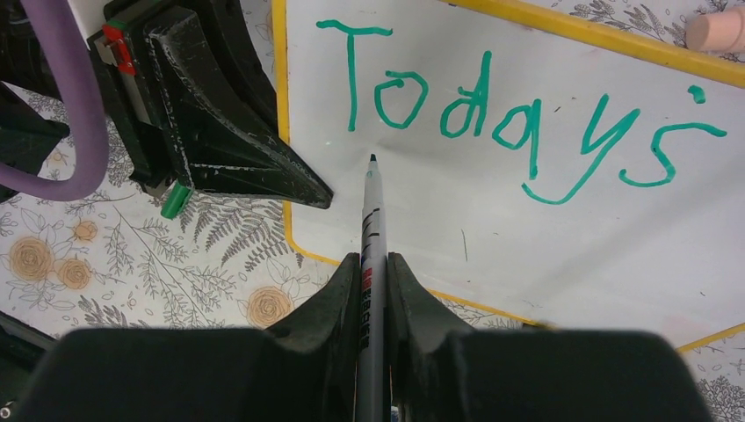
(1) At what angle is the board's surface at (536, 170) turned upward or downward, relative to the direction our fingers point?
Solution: 1° downward
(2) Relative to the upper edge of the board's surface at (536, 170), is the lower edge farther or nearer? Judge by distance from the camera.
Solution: Farther
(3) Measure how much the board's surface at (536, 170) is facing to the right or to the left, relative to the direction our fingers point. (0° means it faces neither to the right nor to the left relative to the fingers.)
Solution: 13° to the left
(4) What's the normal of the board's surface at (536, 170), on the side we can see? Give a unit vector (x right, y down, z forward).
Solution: x=-0.23, y=0.75, z=-0.62
